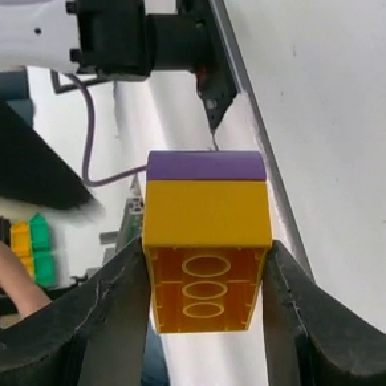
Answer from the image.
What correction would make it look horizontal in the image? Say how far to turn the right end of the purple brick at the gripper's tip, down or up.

0 degrees

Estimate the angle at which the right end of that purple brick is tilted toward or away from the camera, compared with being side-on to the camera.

2 degrees away

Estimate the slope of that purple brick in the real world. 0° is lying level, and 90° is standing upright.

72 degrees

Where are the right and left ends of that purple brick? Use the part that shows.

column 266, row 165 and column 147, row 166

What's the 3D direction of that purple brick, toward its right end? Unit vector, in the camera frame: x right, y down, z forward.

[1.00, -0.01, 0.01]

